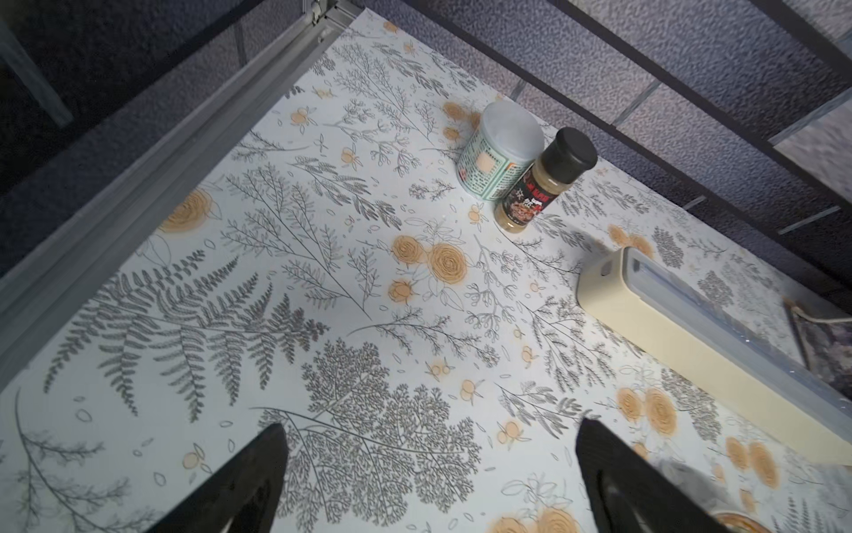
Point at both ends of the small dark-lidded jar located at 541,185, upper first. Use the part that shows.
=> 587,137 and 501,227
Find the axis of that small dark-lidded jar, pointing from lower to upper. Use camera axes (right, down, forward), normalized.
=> (0.33, -0.43, -0.84)
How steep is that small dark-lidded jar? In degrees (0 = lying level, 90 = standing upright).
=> 89°
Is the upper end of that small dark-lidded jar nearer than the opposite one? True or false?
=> true
